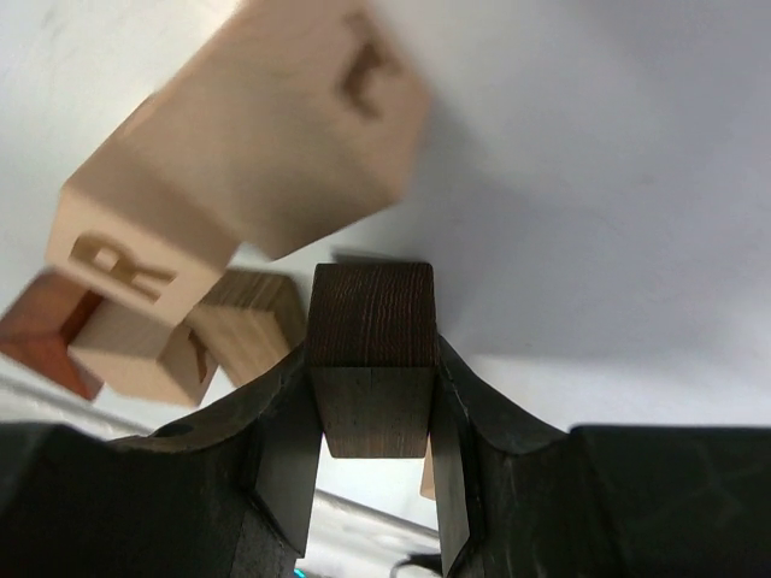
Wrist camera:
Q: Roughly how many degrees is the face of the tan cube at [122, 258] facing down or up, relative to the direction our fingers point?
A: Down by 1 deg
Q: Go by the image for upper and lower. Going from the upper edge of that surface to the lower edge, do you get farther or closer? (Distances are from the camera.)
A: Farther
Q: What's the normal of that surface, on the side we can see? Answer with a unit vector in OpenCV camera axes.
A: x=-0.17, y=0.77, z=-0.62
